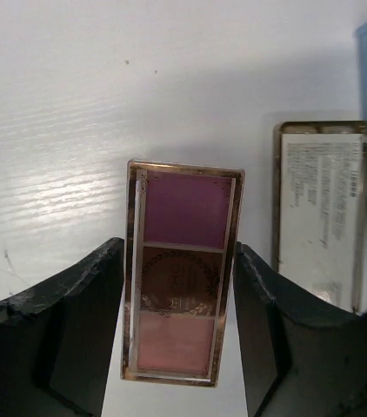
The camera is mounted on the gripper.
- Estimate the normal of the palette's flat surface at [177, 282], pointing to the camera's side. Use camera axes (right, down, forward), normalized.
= [0.01, 0.24, -0.97]
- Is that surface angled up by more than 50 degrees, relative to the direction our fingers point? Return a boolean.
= False
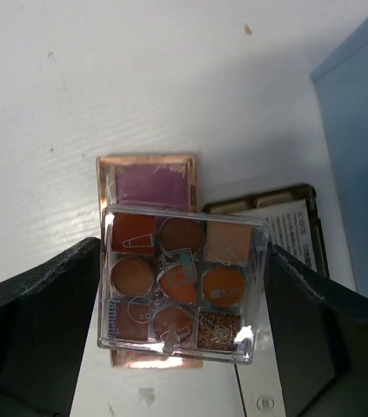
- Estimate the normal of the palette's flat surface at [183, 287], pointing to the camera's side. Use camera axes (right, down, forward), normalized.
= [-0.06, 0.02, -1.00]
